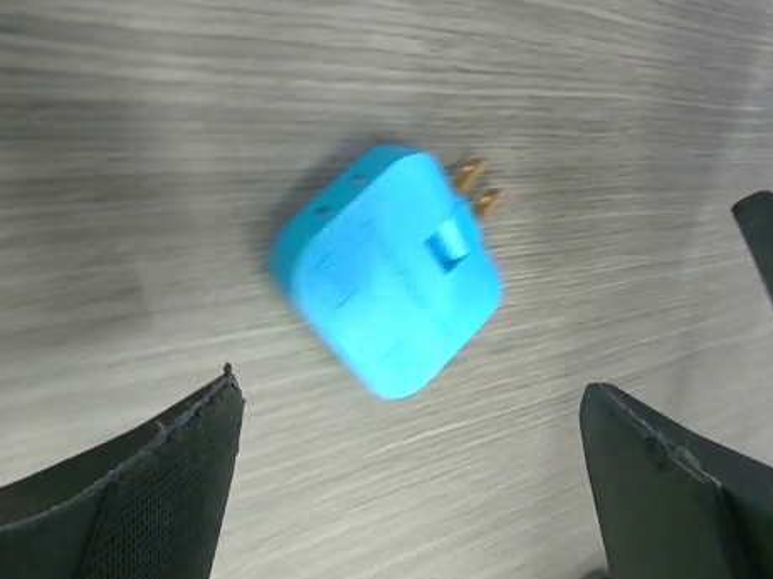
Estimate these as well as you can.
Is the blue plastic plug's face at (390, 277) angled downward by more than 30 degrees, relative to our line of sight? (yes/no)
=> no
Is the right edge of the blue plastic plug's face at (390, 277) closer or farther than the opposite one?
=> farther
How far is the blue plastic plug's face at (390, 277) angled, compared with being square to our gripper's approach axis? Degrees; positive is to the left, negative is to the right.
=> -39
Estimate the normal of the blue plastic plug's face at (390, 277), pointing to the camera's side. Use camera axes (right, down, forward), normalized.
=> x=0.55, y=0.29, z=-0.79
